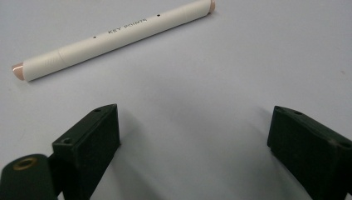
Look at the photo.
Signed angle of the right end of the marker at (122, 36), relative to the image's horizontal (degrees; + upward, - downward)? 20
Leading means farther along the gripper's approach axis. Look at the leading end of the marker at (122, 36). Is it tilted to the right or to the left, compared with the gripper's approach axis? Right
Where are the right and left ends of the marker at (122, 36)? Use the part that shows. (215, 3) and (15, 75)
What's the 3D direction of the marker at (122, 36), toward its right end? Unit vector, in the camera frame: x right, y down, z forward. x=0.88, y=-0.42, z=0.22
